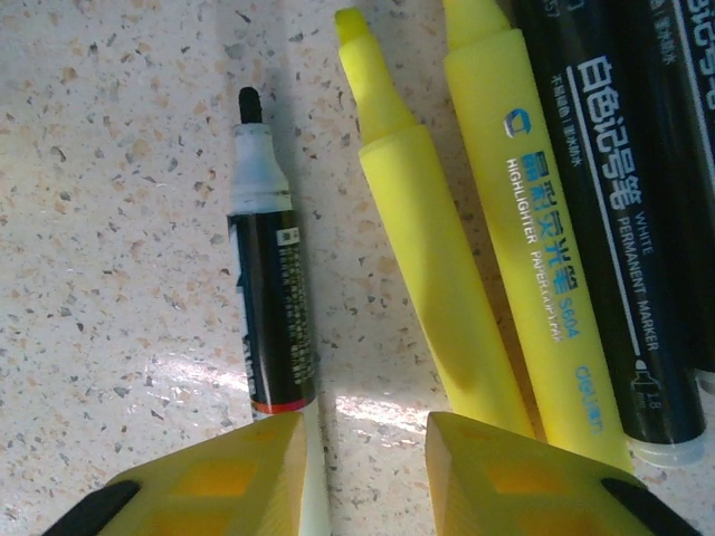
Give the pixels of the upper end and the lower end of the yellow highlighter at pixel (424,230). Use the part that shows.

(345,8) and (499,444)

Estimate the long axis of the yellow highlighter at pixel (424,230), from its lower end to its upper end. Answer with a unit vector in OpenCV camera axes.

x=-0.35, y=-0.93, z=-0.12

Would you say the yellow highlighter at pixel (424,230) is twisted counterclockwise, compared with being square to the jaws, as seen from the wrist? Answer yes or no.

yes

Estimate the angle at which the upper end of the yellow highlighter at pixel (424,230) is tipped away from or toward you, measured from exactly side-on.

7 degrees toward

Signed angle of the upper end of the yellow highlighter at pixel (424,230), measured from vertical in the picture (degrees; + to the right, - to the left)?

-19

